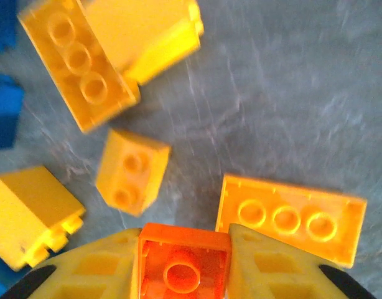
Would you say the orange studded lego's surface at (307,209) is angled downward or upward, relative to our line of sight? downward
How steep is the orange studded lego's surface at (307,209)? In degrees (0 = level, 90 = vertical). 2 degrees
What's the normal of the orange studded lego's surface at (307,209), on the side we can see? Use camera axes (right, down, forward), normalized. [-0.18, 0.08, -0.98]
